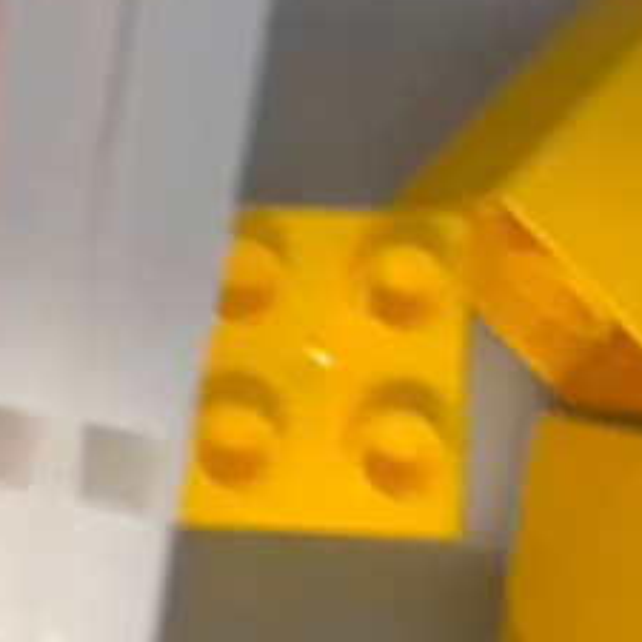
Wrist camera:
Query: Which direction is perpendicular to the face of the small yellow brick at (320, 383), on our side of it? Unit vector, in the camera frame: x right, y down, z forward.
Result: (0.30, 0.04, -0.95)
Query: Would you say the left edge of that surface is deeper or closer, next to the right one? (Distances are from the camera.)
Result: Closer.
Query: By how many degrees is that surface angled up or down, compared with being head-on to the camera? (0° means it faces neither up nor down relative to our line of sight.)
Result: Down by 4 degrees.
